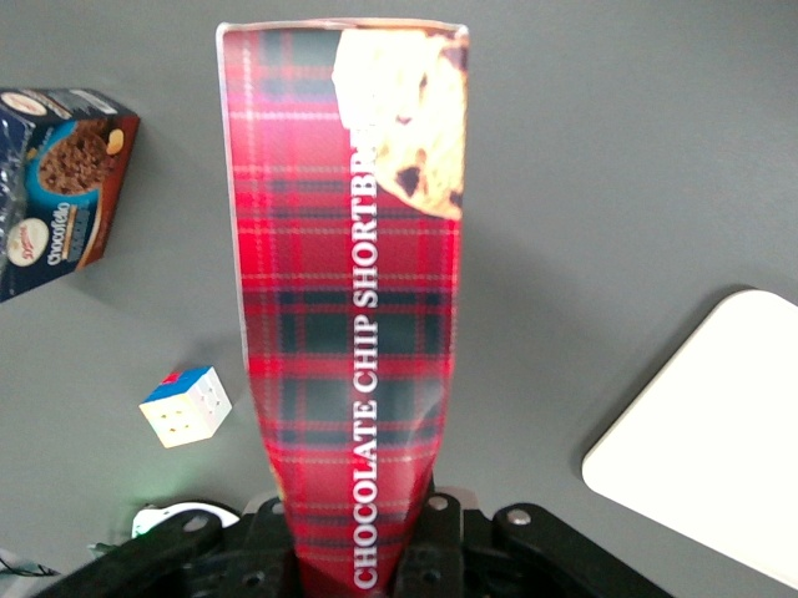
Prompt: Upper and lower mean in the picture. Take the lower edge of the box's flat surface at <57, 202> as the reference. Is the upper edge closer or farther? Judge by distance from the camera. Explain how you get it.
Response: Normal (right, down, forward): [0.88, 0.48, 0.04]
Result: Closer.

